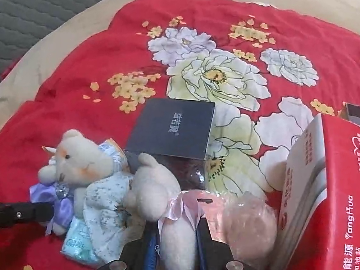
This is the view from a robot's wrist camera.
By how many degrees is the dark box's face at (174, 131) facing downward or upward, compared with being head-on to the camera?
Upward by 42 degrees
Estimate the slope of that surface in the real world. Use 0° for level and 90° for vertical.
3 degrees
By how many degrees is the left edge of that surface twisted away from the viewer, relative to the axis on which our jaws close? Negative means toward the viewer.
6
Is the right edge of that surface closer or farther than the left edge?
Closer
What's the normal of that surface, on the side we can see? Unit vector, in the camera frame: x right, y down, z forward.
x=-0.09, y=-0.65, z=-0.75
